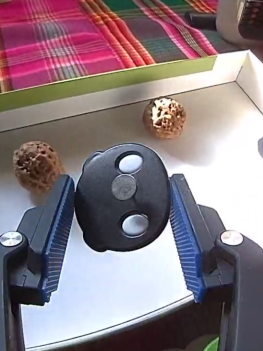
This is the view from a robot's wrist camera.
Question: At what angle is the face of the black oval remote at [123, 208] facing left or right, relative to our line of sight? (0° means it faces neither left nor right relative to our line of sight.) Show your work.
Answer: Normal (right, down, forward): x=-0.19, y=-0.29, z=-0.94
Result: 12 degrees left.

